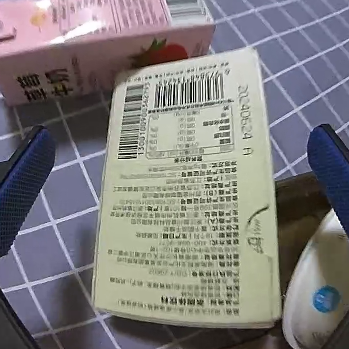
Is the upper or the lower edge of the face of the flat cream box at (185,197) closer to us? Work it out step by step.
Normal (right, down, forward): x=-0.36, y=-0.25, z=-0.90
Result: Lower
